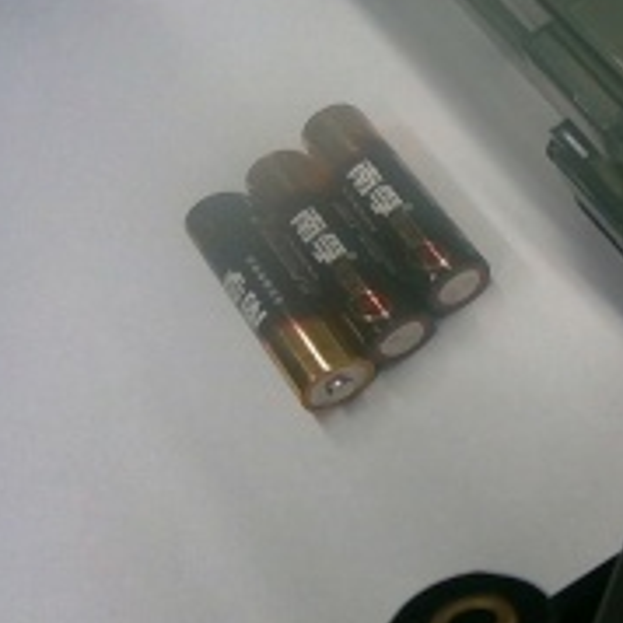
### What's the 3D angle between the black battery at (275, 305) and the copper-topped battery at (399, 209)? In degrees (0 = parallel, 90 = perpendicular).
2°

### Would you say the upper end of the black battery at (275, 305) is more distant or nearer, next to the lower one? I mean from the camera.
more distant

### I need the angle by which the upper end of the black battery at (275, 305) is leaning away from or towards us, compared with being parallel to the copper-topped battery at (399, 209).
0°

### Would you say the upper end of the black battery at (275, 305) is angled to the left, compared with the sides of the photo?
yes

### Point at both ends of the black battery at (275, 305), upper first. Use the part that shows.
(196, 203) and (347, 399)

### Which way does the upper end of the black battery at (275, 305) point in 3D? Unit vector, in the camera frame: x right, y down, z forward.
[-0.47, -0.68, 0.56]

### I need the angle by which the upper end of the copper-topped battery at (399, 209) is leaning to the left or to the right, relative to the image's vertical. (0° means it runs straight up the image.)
left by 39°

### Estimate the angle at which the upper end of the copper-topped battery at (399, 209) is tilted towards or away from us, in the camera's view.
away by 37°

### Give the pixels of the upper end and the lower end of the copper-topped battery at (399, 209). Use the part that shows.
(319, 111) and (472, 298)

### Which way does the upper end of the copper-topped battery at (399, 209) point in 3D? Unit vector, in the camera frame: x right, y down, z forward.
[-0.45, -0.70, 0.55]

